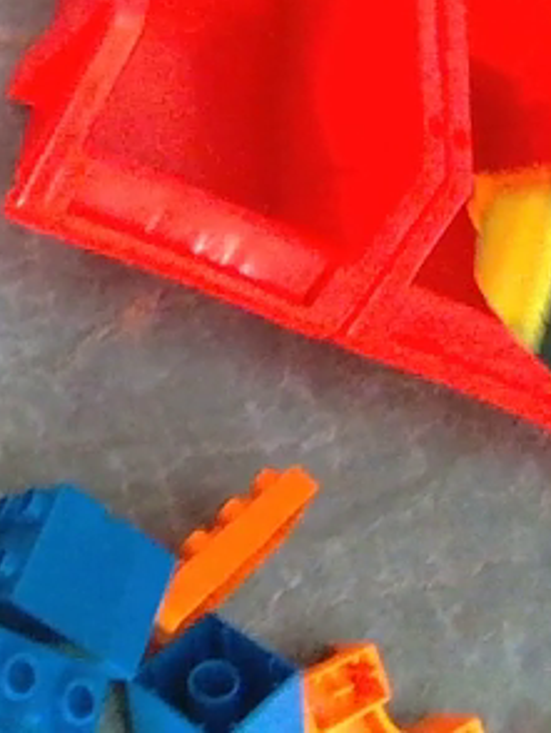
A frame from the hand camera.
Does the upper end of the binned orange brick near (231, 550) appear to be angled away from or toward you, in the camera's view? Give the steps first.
Ends: upper (307, 471); lower (152, 630)
Axis, lower to upper (right, down, forward): [0.57, -0.50, 0.65]
Result: Away.
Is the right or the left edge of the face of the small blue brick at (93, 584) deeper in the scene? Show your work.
Normal (right, down, forward): [0.65, -0.22, -0.73]
Result: Right.
